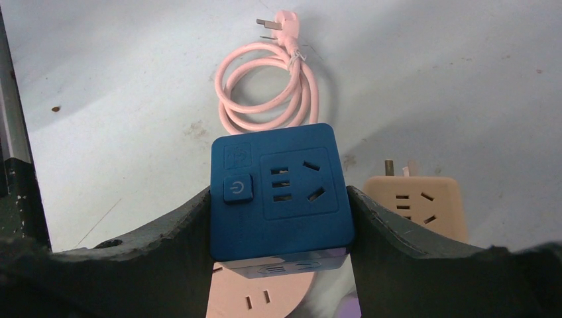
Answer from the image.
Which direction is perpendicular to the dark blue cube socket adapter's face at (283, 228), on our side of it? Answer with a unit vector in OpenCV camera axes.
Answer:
x=-0.11, y=-0.46, z=-0.88
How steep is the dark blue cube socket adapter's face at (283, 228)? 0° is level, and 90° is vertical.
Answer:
6 deg.
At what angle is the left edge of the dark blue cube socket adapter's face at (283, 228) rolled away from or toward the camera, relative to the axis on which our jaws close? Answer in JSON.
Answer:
{"direction": "away", "degrees": 5}
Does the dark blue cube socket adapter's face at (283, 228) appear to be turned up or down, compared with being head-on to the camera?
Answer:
Up.
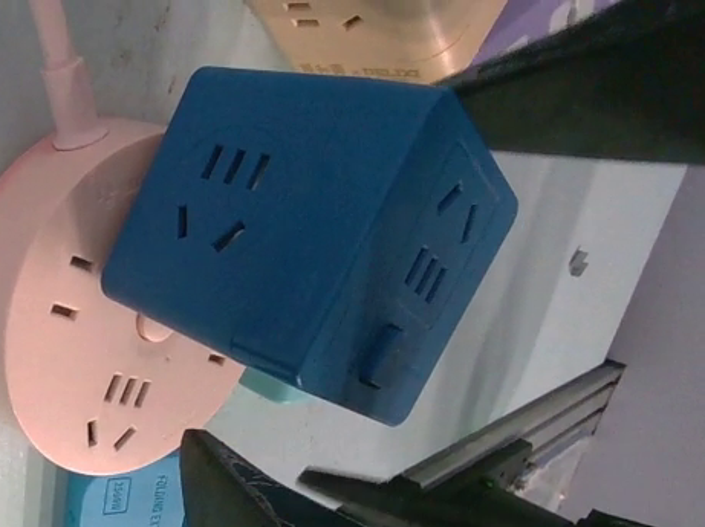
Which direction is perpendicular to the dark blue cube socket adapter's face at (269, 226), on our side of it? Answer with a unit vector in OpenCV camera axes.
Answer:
x=-0.36, y=-0.31, z=-0.88
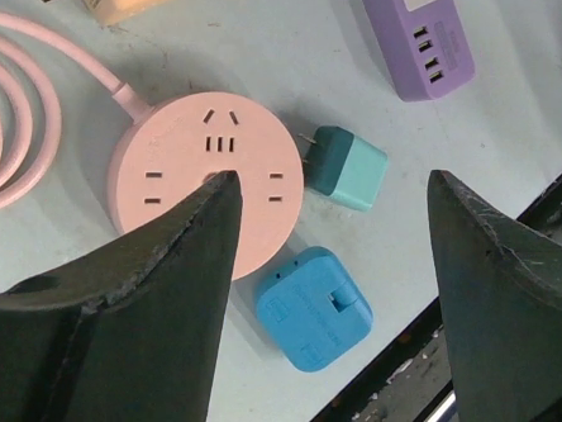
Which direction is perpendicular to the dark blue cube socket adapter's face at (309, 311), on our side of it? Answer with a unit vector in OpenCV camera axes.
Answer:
x=0.18, y=0.26, z=-0.95
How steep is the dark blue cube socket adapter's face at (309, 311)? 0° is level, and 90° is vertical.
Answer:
17 deg.
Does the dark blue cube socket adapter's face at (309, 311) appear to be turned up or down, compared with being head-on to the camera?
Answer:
Down.
